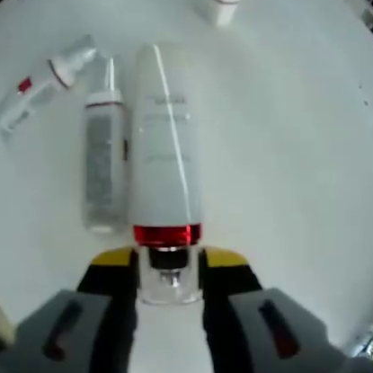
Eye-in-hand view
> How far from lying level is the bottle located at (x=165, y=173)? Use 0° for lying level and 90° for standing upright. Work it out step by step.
Ends: upper (x=164, y=43); lower (x=168, y=303)
Axis, lower to upper (right, down, forward): x=-0.03, y=-1.00, z=0.02
Up: x=0.11, y=-0.02, z=-0.99
Result: 1°
